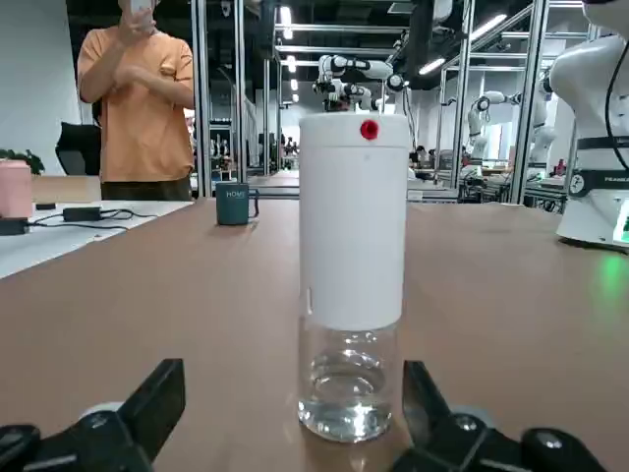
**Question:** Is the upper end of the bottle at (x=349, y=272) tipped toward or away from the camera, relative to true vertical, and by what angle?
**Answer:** Toward by 3°.

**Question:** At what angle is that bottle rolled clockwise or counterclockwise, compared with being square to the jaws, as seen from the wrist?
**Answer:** Clockwise by 2°.

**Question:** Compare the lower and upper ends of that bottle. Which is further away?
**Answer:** Lower.

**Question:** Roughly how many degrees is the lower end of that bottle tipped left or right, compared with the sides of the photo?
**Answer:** Left by 3°.

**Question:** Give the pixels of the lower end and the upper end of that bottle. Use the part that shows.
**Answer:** (x=339, y=441) and (x=358, y=113)

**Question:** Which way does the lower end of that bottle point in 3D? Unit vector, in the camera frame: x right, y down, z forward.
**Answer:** [-0.03, 0.97, 0.26]

